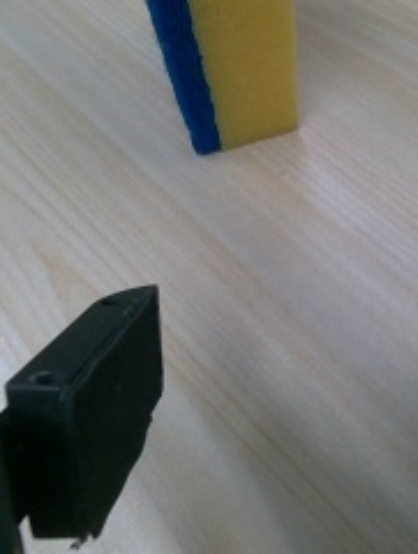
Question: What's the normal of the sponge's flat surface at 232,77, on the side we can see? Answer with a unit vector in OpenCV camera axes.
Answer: (0.24, 0.86, -0.46)

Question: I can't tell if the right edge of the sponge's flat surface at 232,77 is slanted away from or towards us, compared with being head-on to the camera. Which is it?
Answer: away from us

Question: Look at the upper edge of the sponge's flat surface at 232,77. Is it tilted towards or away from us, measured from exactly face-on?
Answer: towards us

